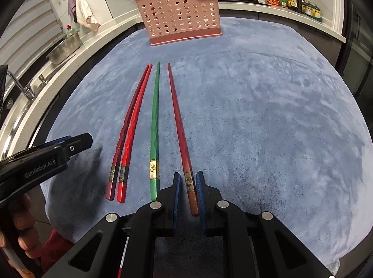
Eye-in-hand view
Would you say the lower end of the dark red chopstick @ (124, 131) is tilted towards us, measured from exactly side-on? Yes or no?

yes

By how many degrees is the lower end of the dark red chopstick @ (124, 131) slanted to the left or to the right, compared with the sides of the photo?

16 degrees to the left

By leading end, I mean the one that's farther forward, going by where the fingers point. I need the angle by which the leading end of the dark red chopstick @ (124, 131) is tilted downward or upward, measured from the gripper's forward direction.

46 degrees upward

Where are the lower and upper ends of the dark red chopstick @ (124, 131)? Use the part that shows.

(109, 200) and (148, 64)

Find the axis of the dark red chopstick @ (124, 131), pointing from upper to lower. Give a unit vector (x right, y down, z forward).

x=-0.03, y=0.86, z=-0.50

